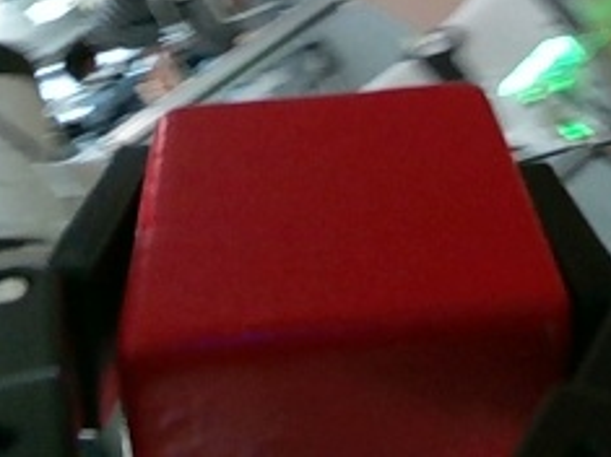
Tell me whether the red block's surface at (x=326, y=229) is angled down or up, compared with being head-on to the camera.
Up.

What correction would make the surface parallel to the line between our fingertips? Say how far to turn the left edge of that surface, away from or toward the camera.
Turn it 1° away from the camera.

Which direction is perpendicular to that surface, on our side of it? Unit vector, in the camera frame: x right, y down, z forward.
[-0.05, -0.75, -0.66]

